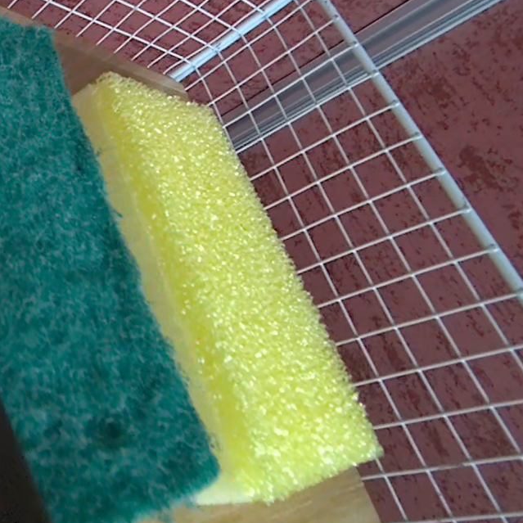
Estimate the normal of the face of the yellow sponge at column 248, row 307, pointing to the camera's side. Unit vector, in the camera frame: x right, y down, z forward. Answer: [0.83, -0.40, -0.39]
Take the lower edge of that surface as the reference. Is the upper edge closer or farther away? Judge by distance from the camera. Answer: Farther away.
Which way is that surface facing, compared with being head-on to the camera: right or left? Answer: Right.
